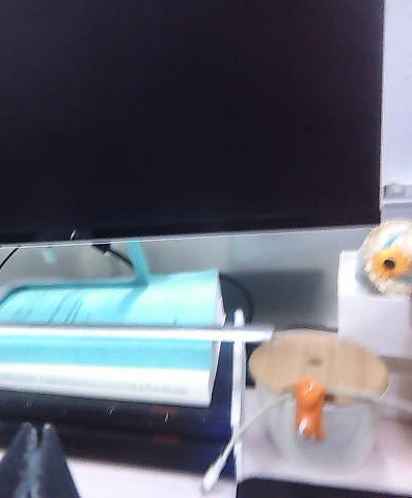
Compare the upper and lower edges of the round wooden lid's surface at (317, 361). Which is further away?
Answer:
the upper edge
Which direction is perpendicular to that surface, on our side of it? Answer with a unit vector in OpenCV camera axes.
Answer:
(-0.06, -0.94, -0.33)
